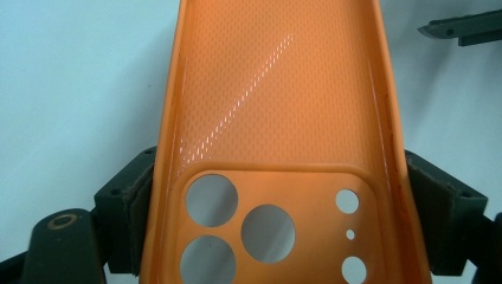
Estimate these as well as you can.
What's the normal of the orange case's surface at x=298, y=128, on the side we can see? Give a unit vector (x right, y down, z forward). (0.04, -0.36, -0.93)
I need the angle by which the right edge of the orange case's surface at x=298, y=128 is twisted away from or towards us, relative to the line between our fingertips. away by 2 degrees
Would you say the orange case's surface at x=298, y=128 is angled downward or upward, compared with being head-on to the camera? up
